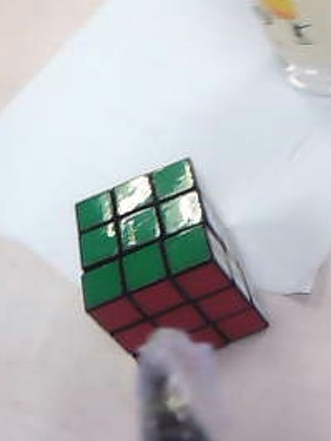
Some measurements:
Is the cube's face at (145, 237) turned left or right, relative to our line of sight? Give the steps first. Normal (right, down, forward): (-0.39, -0.55, -0.74)
Result: left
